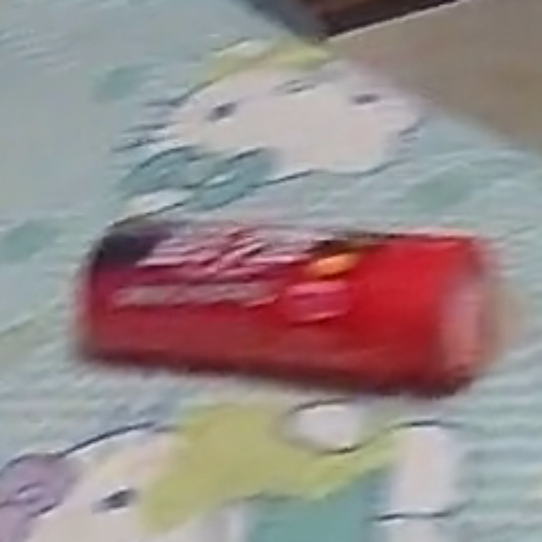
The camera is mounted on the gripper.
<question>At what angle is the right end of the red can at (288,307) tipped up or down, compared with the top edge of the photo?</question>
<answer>Down by 4°</answer>
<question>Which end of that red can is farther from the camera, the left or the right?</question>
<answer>The left end</answer>
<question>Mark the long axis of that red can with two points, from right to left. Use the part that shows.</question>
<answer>(500,323) and (80,294)</answer>
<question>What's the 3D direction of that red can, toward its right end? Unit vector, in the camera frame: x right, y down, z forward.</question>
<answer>(0.92, 0.08, -0.38)</answer>
